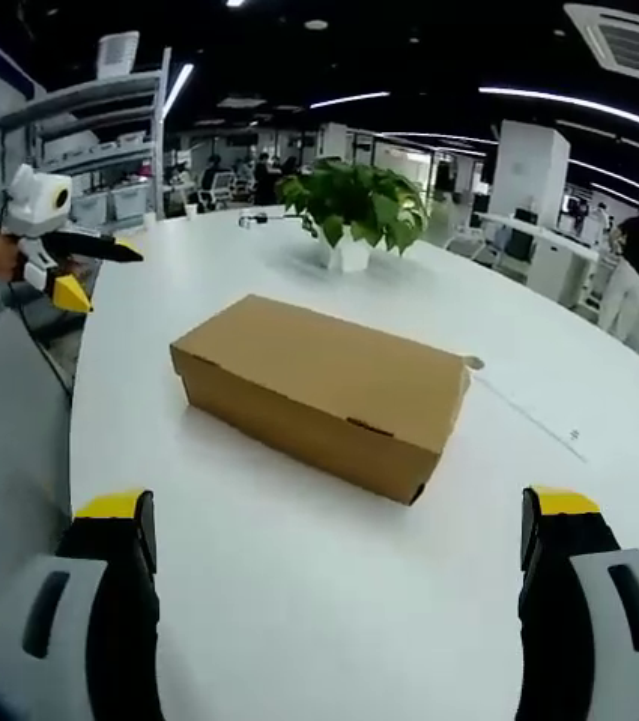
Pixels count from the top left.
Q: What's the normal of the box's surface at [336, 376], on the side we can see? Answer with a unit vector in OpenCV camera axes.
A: (0.04, -0.81, -0.58)
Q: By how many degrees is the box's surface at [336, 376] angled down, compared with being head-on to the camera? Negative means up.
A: -52
